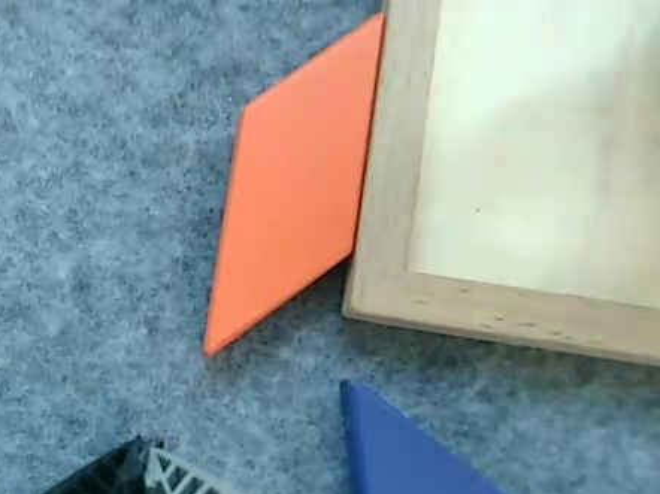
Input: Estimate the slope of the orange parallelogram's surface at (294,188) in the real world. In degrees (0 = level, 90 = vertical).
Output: 0 deg.
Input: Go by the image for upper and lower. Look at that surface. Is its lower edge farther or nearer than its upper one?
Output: Nearer.
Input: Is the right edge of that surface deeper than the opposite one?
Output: Yes.
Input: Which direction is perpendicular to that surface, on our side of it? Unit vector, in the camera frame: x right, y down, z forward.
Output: (0.19, -0.23, -0.95)
